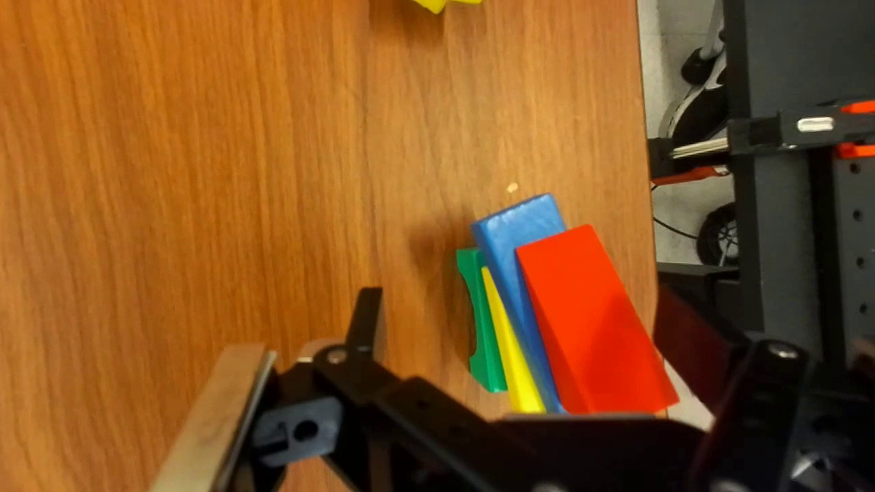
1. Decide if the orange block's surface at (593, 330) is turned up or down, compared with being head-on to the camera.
up
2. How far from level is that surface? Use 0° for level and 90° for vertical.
22°
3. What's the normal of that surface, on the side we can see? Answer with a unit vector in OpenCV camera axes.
(-0.03, -0.32, -0.95)
